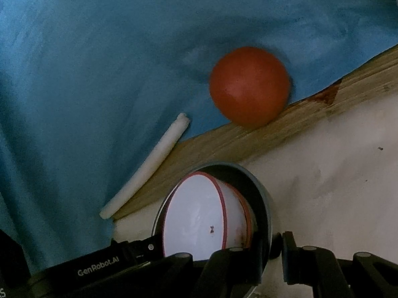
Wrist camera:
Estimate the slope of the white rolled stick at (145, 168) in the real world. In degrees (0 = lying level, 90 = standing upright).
1°.
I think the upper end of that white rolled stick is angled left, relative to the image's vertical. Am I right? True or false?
False.
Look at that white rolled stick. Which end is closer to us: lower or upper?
The upper end.
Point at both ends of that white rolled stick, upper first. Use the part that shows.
(190, 119) and (105, 221)
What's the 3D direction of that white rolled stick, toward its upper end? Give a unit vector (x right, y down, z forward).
x=0.65, y=-0.63, z=-0.42
